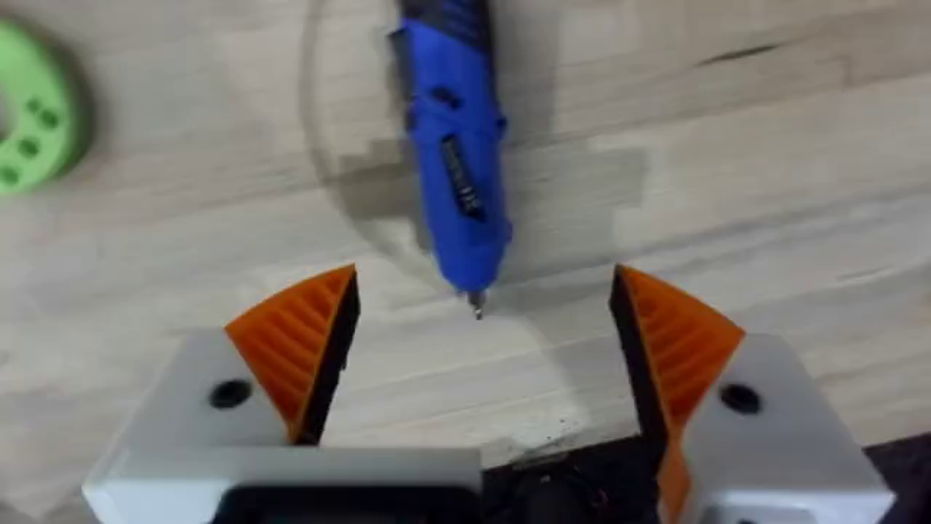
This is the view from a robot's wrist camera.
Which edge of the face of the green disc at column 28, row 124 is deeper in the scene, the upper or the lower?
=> Lower.
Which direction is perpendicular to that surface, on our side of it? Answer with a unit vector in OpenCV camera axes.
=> (0.10, 0.37, -0.92)
